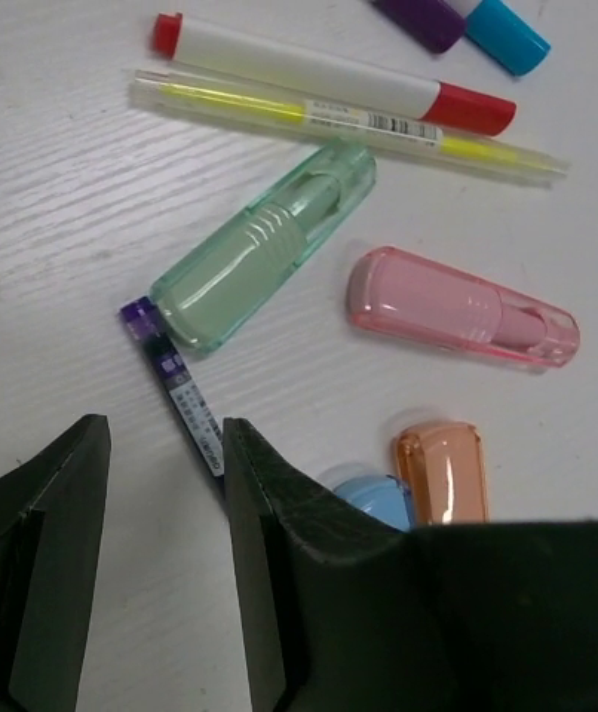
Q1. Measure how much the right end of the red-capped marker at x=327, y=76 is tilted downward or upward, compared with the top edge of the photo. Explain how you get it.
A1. Ends: right x=510, y=124; left x=153, y=31
Result: downward by 15 deg

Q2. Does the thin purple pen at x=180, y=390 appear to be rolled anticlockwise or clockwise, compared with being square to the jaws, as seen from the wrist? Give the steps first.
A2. Ends: upper x=133, y=301; lower x=229, y=480
Axis, lower to upper (right, down, forward): x=-0.43, y=-0.88, z=-0.21
Fingers: x=-0.12, y=-0.77, z=0.63
Result: anticlockwise

